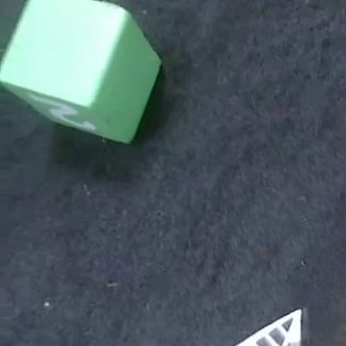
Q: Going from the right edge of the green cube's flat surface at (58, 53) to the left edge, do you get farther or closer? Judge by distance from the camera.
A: farther
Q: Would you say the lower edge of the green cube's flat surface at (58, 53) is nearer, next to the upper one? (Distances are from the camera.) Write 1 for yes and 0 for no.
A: 1
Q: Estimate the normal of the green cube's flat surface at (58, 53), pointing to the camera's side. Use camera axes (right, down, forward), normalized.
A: x=-0.26, y=-0.27, z=-0.93
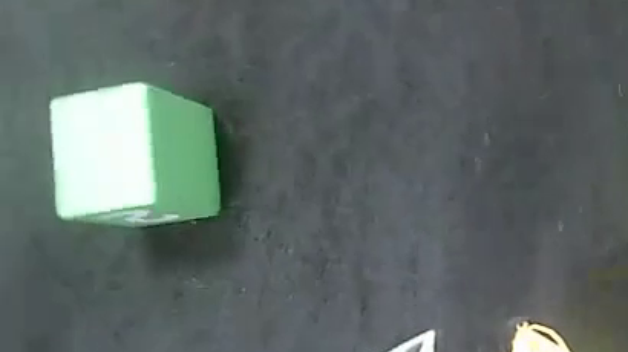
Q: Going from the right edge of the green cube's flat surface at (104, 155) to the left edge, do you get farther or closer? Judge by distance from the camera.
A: farther
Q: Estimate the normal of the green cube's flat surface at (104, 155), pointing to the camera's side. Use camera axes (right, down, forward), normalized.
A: x=-0.40, y=-0.13, z=-0.91
